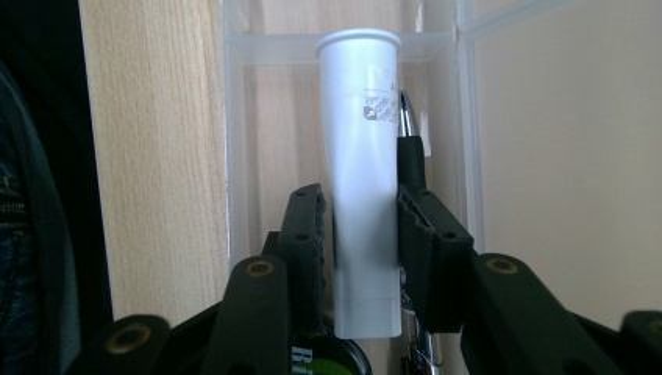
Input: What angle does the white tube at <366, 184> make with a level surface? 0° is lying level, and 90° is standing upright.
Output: 7°
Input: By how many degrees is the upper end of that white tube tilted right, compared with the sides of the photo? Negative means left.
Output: -3
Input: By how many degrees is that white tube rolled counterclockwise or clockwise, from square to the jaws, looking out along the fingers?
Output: 4° counterclockwise
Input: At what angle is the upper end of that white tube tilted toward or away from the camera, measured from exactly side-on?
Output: 7° toward the camera
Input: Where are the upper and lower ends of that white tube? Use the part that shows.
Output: <358, 29> and <372, 338>
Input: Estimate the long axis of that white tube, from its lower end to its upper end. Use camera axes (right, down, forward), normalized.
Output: (-0.06, -0.99, -0.11)
